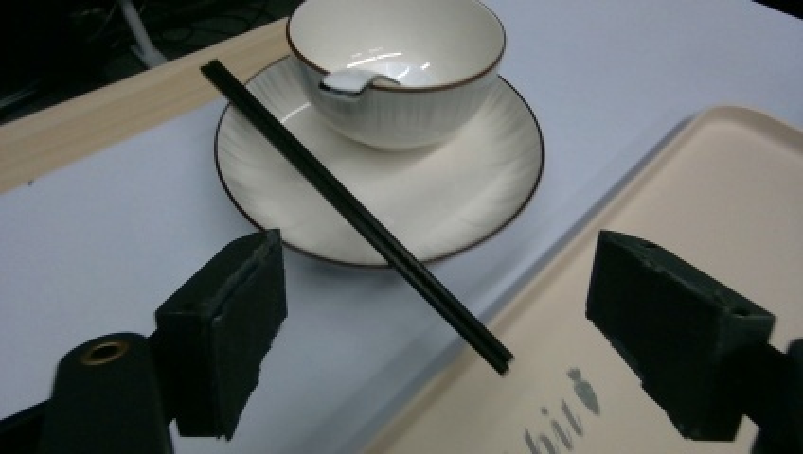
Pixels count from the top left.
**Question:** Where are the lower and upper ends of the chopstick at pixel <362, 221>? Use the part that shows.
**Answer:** <508, 367> and <206, 63>

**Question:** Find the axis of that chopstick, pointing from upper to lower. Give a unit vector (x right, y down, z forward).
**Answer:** x=0.67, y=0.64, z=-0.38

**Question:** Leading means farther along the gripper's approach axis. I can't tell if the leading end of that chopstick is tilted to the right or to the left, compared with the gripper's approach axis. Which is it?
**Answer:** to the left

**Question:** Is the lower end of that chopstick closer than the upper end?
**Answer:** yes

